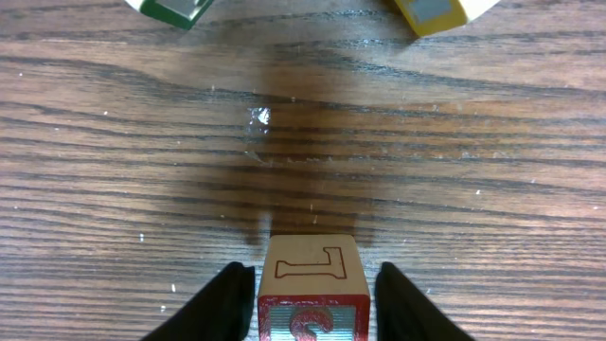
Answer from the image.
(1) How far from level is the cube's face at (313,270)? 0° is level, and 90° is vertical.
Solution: 89°.
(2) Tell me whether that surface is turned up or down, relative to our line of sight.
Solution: Up.
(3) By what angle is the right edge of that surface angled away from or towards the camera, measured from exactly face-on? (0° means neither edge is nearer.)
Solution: 1° away from the camera.
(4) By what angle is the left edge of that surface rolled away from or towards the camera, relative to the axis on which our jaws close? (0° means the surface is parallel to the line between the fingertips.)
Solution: 1° away from the camera.
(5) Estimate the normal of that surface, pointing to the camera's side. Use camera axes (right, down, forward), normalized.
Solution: (0.00, -0.95, -0.31)
